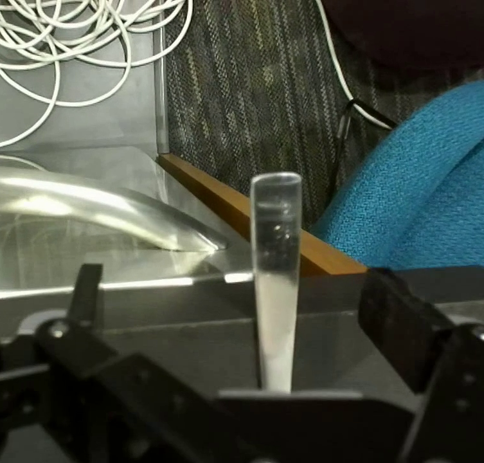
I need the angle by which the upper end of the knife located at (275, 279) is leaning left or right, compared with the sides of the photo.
1° right
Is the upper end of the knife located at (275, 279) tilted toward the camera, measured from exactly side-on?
Yes
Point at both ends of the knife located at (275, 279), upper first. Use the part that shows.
(276, 172) and (274, 391)
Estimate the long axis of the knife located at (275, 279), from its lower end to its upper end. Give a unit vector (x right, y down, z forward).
x=-0.01, y=-0.96, z=-0.28
